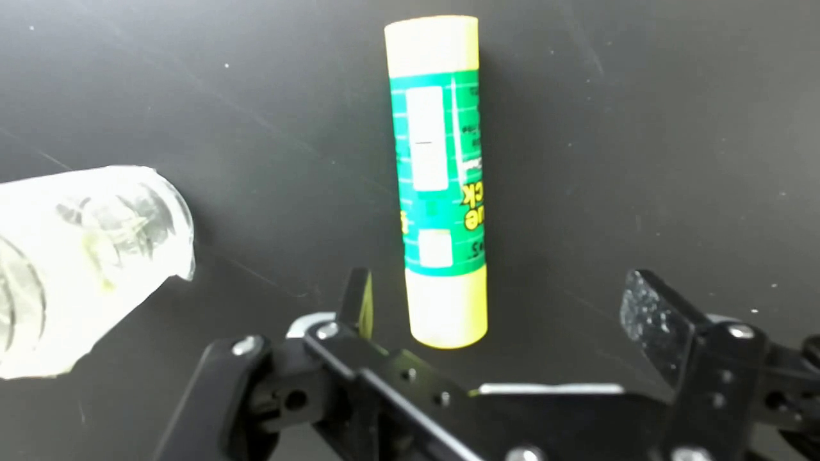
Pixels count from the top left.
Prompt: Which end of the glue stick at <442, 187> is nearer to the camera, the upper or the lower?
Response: The upper end

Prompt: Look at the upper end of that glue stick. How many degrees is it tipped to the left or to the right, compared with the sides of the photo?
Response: To the left by 5 degrees

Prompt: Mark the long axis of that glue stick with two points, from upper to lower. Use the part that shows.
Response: <428, 17> and <455, 347>

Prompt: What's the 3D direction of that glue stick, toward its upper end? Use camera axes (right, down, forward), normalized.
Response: (-0.10, -0.95, -0.29)

